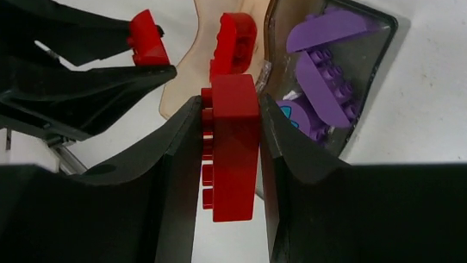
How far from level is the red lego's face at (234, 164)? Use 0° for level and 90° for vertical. 48°
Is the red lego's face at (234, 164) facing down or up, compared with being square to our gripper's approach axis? Up
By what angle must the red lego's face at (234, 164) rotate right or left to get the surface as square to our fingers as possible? Turn it 8° left
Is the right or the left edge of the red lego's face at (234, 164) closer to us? Left
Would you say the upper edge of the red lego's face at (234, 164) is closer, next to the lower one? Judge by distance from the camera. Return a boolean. True
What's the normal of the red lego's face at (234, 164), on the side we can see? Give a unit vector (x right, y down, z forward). [0.10, 0.65, -0.76]
